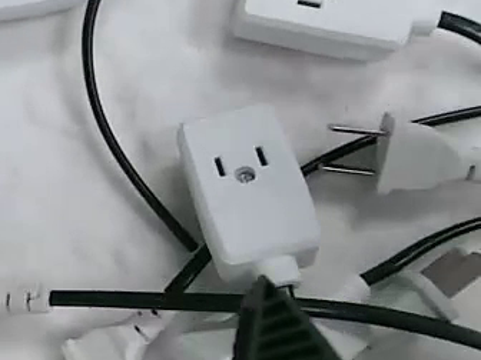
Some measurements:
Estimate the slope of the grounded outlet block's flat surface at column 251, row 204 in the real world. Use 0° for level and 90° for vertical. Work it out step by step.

Normal (right, down, forward): (0.12, -0.32, -0.94)
Up: (0.17, 0.05, -0.98)
Result: 21 degrees

